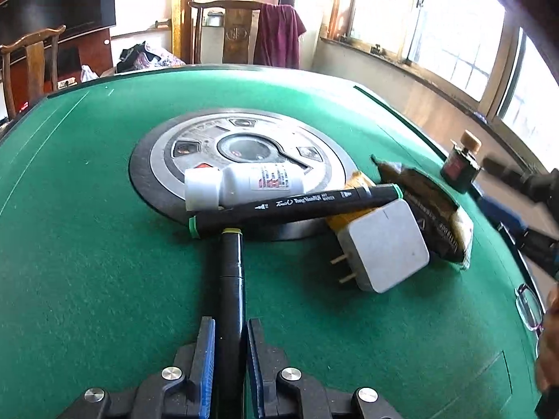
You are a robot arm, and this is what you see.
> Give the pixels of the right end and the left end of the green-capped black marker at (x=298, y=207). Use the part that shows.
(x=402, y=196) and (x=193, y=226)
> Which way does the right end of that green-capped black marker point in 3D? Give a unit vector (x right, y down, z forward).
(0.98, -0.16, 0.13)
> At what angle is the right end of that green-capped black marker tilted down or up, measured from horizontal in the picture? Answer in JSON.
{"direction": "up", "degrees": 8}
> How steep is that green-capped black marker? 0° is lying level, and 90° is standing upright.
13°
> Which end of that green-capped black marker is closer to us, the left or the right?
the left end
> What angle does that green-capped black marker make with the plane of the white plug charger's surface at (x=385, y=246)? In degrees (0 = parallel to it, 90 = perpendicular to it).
0°
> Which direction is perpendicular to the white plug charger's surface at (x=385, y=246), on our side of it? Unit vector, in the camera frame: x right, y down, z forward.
(0.09, -0.24, -0.97)
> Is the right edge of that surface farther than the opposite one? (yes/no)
yes
